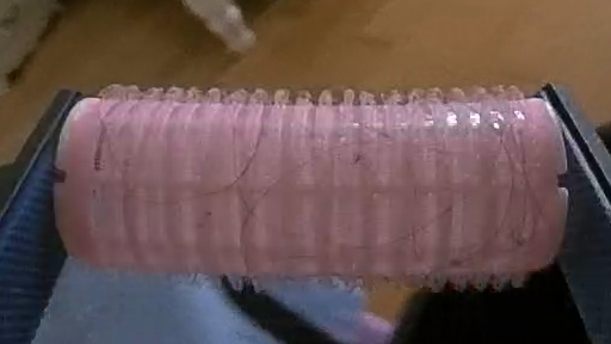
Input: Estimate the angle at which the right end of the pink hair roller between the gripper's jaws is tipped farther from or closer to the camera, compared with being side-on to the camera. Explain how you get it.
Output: Ends: right (565, 173); left (55, 190)
Axis, left to right (right, down, forward): x=1.00, y=-0.03, z=-0.09
Result: closer by 5°
